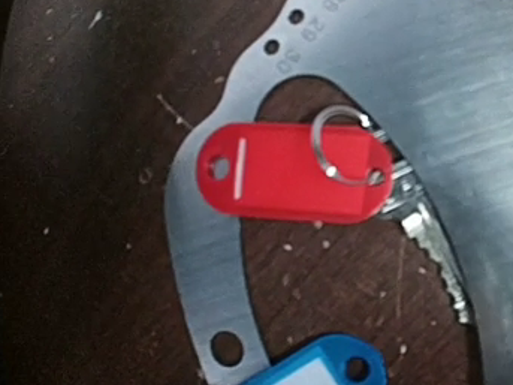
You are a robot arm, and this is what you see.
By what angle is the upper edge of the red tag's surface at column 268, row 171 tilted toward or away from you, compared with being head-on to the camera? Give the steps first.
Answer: Normal (right, down, forward): [-0.38, -0.06, -0.92]
Result: 6 degrees away from me
